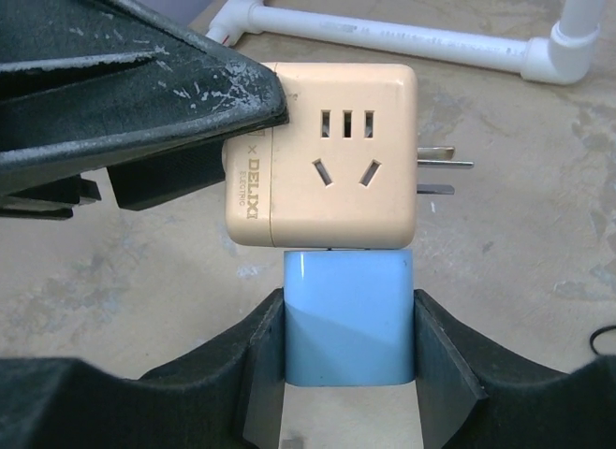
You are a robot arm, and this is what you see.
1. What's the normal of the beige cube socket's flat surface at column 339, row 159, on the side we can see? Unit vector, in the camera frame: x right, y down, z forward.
[-0.08, -0.04, -1.00]
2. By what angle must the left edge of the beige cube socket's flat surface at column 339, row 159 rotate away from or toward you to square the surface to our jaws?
turn it 2° away from me
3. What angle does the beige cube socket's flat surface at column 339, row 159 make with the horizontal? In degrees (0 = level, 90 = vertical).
29°
